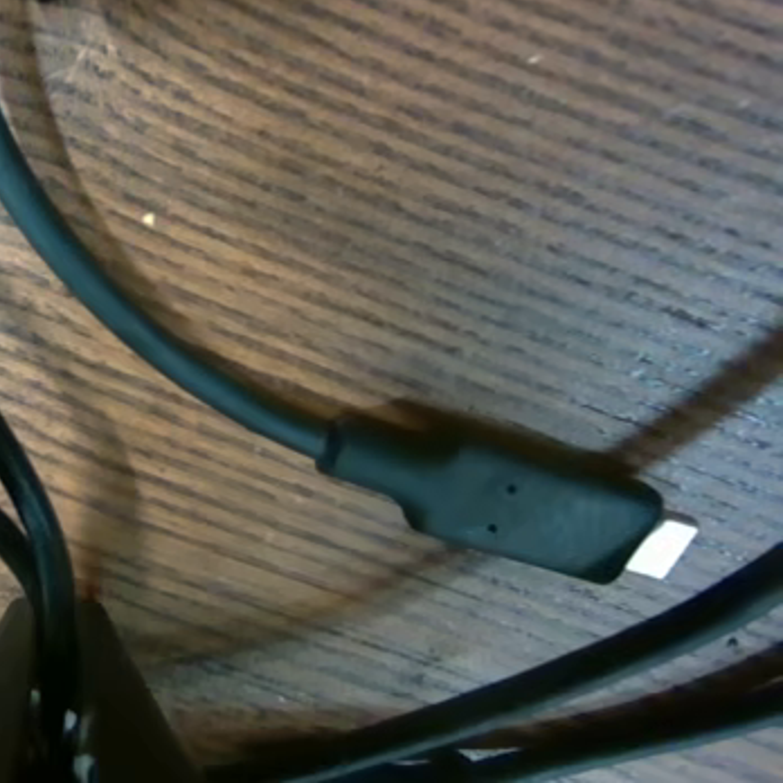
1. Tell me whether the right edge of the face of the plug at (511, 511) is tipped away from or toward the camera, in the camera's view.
away
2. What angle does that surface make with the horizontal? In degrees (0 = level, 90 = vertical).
1 degree
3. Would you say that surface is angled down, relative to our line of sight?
yep
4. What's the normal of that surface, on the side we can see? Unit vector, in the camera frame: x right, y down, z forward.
x=0.27, y=0.40, z=-0.88
